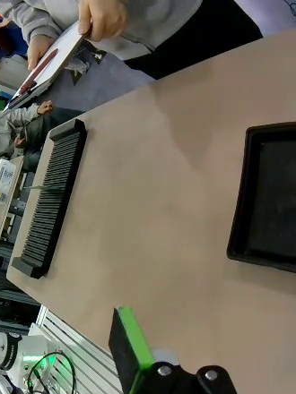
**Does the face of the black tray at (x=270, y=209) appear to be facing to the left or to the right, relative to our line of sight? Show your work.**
Normal (right, down, forward): [-0.68, -0.32, -0.65]
Result: to the left

